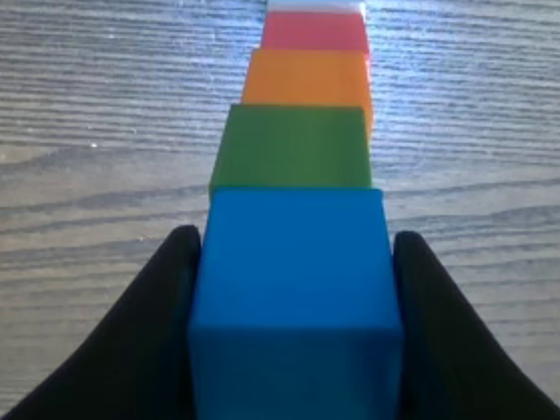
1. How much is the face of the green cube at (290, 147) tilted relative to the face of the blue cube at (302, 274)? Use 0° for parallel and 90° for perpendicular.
3 degrees
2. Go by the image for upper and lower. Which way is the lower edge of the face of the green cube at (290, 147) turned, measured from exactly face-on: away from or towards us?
towards
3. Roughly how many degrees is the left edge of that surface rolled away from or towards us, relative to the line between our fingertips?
away by 2 degrees
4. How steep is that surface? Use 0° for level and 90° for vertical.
82 degrees
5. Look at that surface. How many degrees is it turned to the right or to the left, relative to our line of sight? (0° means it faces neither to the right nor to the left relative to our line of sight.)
left by 2 degrees
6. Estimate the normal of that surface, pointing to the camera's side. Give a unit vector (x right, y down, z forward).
(-0.03, -0.70, -0.71)
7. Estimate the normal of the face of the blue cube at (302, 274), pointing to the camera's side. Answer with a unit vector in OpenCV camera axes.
(0.00, -0.73, -0.68)
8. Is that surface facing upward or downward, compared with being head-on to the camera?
up
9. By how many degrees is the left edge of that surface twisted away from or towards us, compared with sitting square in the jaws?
0 degrees
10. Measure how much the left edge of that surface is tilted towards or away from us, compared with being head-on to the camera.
towards by 2 degrees
